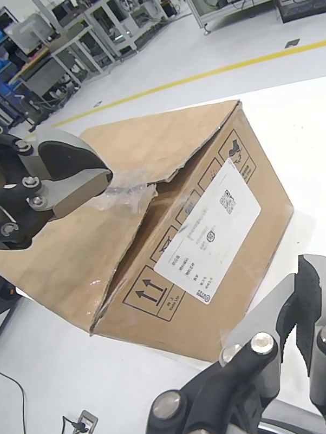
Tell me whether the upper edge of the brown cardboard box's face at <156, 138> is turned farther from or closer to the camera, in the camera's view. farther from the camera
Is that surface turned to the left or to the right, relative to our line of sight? to the left
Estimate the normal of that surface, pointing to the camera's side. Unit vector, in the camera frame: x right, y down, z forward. (-0.64, -0.61, -0.47)
